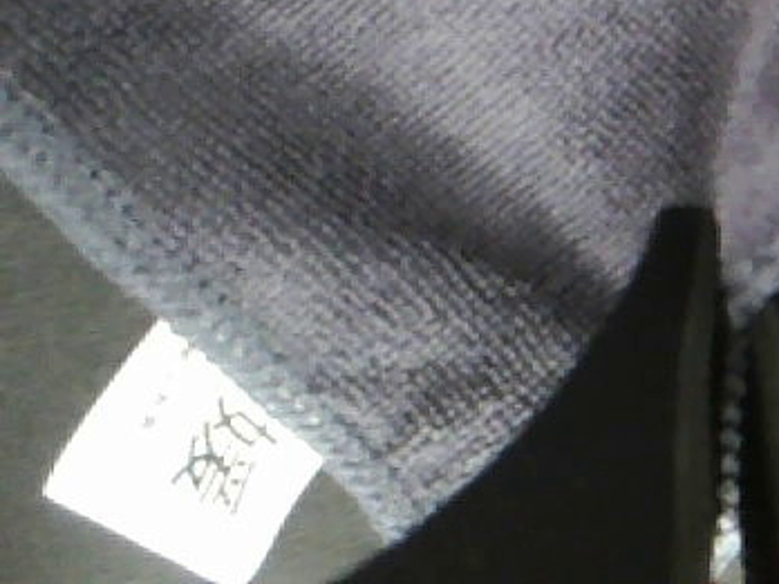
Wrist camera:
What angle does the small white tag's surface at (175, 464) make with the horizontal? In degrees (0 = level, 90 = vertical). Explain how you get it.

Normal (right, down, forward): [-0.05, 0.68, -0.74]
Up: [0.00, 0.68, -0.73]
Result: 3°

